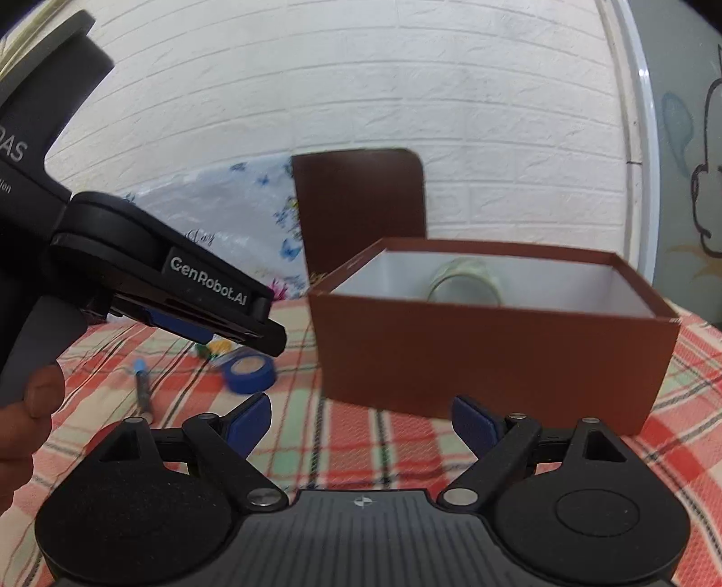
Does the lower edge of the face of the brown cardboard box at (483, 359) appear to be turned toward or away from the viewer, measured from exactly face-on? Away from the viewer
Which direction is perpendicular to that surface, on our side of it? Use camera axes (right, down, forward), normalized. (-0.39, 0.40, -0.83)
